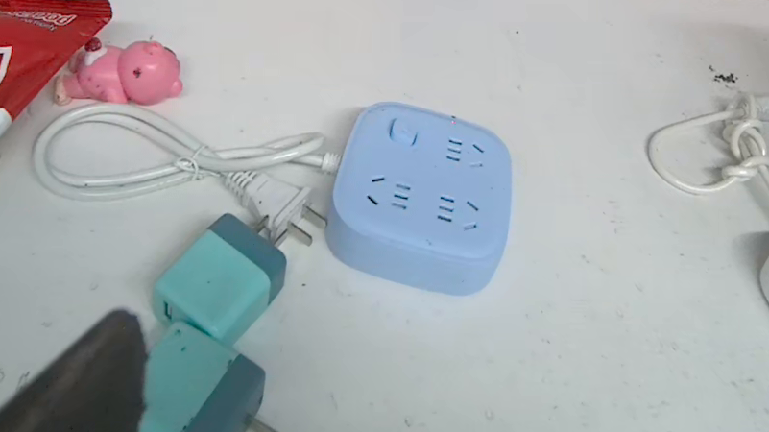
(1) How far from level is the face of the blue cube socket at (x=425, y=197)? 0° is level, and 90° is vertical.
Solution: 1°
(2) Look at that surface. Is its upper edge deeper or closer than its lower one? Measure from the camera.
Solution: deeper
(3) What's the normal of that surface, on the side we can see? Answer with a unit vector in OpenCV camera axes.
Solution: [0.17, -0.62, -0.77]
